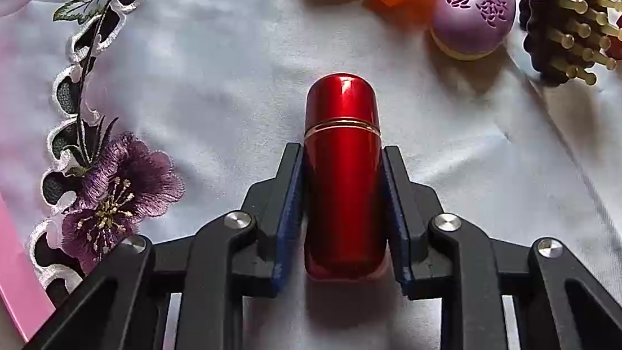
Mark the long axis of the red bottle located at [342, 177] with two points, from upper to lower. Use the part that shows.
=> [339, 74] and [346, 280]
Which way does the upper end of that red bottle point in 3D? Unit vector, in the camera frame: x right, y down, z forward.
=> (0.01, -0.94, 0.33)
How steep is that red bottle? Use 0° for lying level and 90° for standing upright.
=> 0 degrees
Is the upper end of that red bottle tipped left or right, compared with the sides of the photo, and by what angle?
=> left by 2 degrees
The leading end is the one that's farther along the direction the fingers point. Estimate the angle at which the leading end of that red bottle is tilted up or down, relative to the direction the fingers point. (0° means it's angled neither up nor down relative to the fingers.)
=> up by 37 degrees
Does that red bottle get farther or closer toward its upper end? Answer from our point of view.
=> farther
